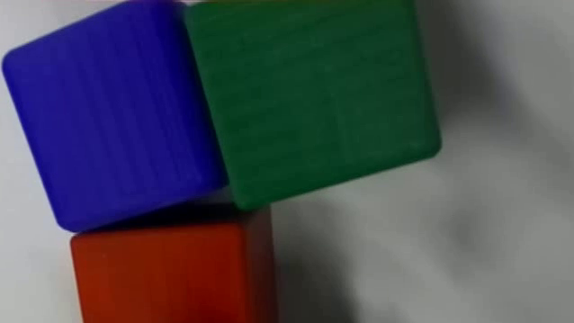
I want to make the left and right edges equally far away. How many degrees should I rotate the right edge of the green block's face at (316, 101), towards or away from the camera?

turn it 3 degrees away from the camera

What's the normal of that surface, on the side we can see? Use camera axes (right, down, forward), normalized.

x=-0.10, y=0.07, z=-0.99

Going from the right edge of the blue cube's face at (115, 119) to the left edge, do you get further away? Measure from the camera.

yes

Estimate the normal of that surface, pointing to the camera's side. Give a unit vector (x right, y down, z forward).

x=-0.10, y=0.08, z=-0.99

